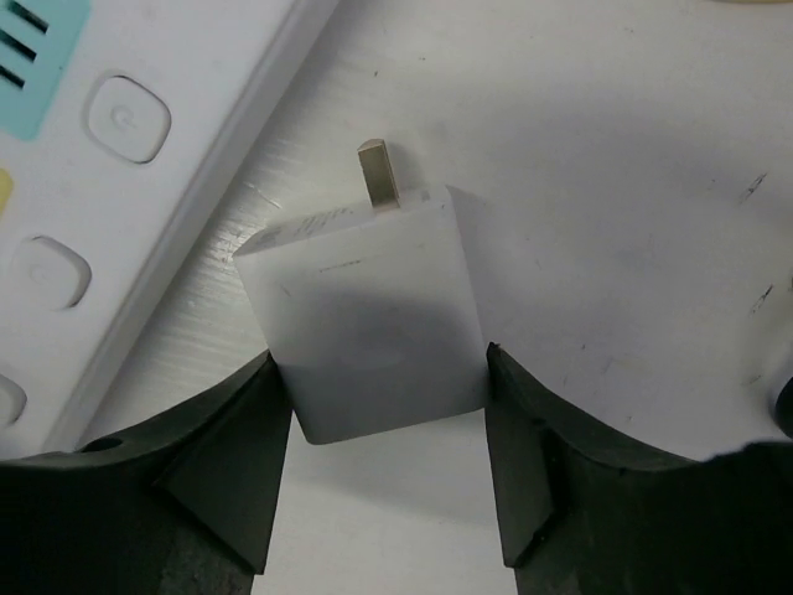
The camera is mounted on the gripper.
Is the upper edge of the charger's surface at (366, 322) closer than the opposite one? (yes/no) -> yes
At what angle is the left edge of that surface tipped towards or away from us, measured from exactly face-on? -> 4 degrees away from us
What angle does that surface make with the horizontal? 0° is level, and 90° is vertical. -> 1 degree
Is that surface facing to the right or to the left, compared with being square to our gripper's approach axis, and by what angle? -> 1 degree to the right
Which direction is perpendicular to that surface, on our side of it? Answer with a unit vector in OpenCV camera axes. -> (-0.01, 0.36, -0.93)
